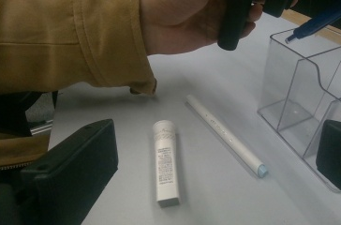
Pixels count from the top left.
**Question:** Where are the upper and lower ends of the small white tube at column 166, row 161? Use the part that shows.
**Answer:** column 163, row 120 and column 168, row 206

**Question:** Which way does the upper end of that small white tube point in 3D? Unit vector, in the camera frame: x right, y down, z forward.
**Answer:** [-0.06, -0.71, 0.70]

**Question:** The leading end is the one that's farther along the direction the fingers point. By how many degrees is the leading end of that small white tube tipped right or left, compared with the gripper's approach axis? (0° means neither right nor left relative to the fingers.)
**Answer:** Left by 9 deg

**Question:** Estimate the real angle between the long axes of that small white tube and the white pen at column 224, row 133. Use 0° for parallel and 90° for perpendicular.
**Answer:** 24 deg

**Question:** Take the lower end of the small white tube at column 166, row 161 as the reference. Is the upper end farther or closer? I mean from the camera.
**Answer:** Farther

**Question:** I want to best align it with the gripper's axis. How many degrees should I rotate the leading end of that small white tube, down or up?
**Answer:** Turn it down by 28 deg

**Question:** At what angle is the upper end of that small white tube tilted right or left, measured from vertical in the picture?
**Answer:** Left by 3 deg

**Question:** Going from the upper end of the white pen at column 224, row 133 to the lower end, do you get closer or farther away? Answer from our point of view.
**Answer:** Closer

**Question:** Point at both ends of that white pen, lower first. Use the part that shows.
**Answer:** column 265, row 174 and column 187, row 96

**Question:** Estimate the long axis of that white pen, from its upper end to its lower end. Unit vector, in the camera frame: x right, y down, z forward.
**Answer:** [0.45, 0.56, -0.69]

